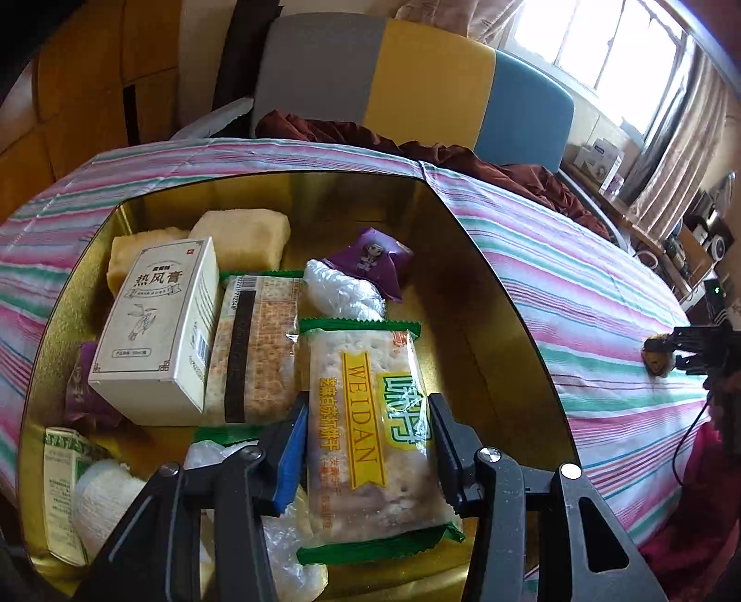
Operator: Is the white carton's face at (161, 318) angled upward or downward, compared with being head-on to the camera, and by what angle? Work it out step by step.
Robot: Normal (right, down, forward): x=0.18, y=-0.68, z=-0.71
Result: 43 degrees upward
